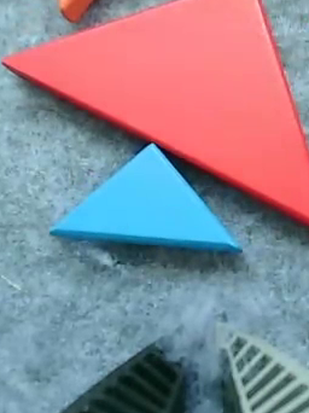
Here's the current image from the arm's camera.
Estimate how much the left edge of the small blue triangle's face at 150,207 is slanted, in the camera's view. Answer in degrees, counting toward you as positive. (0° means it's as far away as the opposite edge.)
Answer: -16
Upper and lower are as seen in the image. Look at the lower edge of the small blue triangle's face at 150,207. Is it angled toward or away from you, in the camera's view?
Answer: Toward.
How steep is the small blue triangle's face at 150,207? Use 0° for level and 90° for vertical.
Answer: 0°.
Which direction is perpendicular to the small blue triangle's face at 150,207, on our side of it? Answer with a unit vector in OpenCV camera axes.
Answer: [-0.26, -0.16, -0.95]
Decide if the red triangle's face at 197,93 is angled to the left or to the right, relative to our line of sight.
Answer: Left.
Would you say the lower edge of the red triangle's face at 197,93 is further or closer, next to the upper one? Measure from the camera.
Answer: Closer.
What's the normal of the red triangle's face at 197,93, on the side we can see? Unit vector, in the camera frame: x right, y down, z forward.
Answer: [-0.24, -0.19, -0.95]
